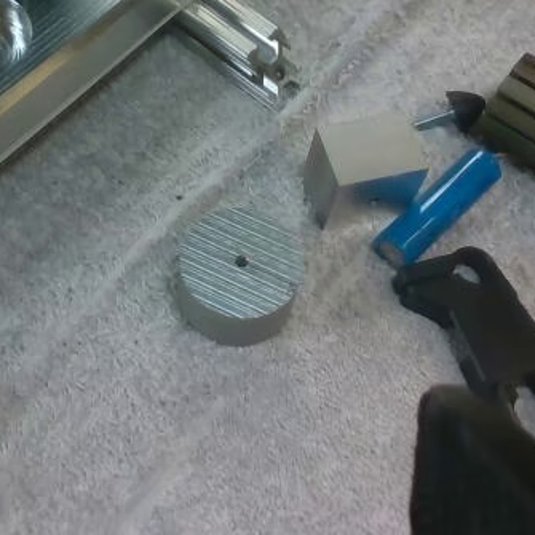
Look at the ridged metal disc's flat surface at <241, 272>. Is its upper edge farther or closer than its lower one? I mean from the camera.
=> farther
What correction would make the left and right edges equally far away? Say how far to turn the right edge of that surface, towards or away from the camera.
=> turn it towards the camera by 6°
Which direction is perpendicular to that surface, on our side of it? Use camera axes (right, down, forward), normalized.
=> x=0.11, y=-0.42, z=-0.90
